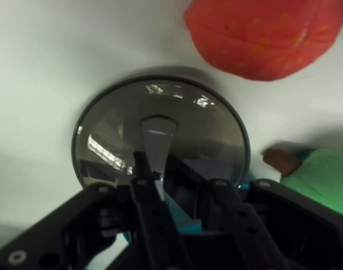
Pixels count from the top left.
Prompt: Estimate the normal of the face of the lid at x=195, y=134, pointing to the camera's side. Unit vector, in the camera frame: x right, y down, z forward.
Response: [0.13, 0.49, -0.86]

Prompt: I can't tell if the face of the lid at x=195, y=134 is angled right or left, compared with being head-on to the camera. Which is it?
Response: Right.

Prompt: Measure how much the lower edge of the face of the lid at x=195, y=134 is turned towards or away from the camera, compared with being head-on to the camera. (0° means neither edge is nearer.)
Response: 30° away.

